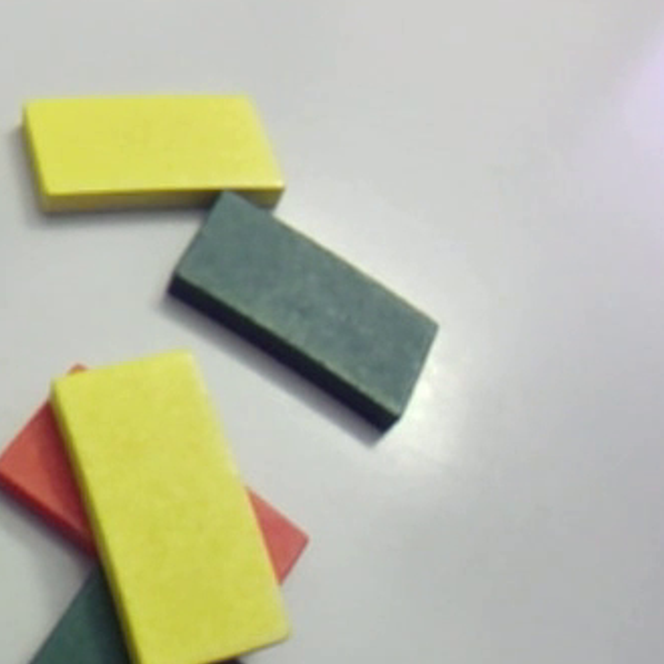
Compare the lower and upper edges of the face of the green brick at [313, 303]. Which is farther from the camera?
Upper

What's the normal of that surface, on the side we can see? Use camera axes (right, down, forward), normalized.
x=0.39, y=-0.46, z=-0.80

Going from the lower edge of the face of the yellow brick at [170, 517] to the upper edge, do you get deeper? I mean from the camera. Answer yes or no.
Yes

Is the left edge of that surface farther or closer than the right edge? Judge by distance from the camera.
Closer

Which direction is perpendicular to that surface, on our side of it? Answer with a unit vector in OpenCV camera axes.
x=0.40, y=-0.46, z=-0.79

